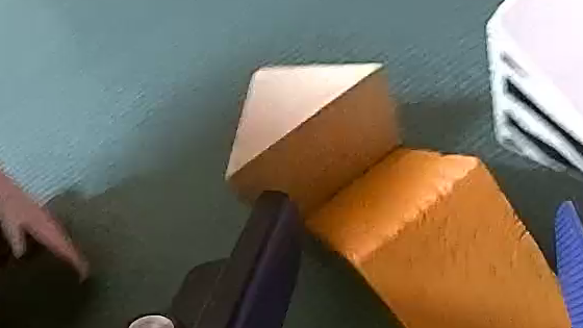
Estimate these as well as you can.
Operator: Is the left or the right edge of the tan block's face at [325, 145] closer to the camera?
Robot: Left
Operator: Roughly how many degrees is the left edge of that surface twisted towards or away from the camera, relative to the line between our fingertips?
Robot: 33° towards
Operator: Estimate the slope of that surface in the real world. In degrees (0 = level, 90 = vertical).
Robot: 69°
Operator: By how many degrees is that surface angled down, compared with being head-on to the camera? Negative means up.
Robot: 26
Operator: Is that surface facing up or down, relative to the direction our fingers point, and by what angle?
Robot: 3° down
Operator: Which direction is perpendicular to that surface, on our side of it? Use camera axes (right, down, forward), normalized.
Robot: x=0.38, y=0.42, z=-0.83
